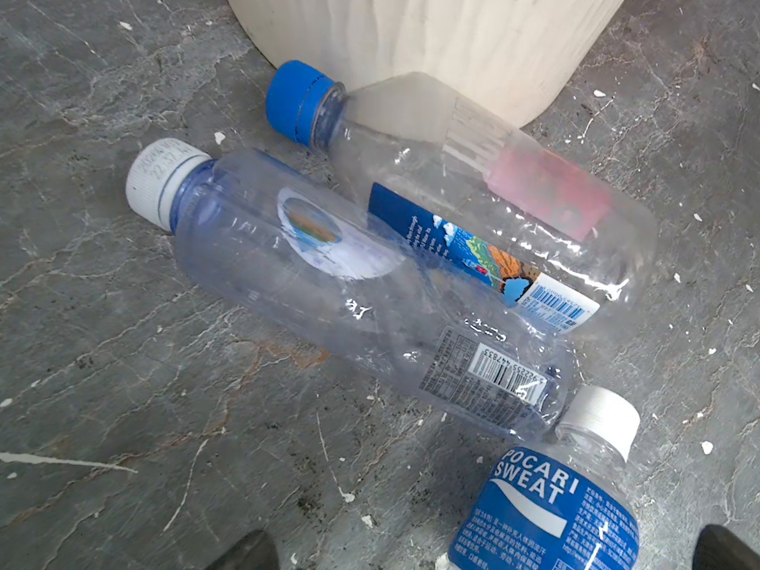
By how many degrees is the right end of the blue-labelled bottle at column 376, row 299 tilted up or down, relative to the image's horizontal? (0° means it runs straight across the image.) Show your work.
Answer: Ends: right column 558, row 416; left column 143, row 148
Result: 33° down
